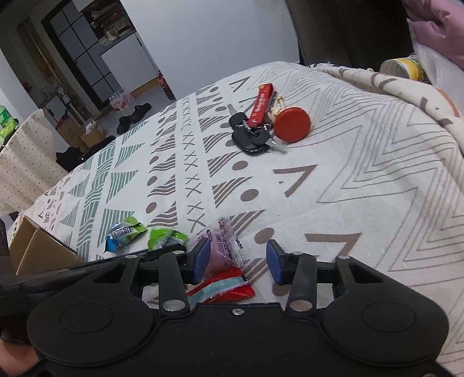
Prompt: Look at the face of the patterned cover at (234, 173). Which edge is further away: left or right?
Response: left

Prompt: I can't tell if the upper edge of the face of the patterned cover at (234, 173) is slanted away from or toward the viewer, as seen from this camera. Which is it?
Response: away

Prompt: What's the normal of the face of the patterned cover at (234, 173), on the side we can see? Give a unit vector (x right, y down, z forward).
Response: [-0.38, -0.58, -0.72]

